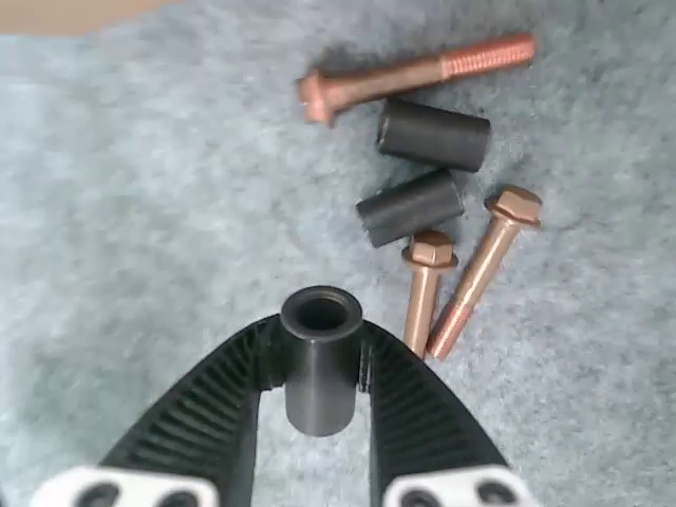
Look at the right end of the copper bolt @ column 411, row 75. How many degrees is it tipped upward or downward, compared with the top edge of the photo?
14° up

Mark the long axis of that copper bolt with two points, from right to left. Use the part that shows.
column 534, row 45 and column 300, row 102

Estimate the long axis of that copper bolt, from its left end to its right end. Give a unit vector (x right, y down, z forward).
(0.97, -0.23, -0.04)

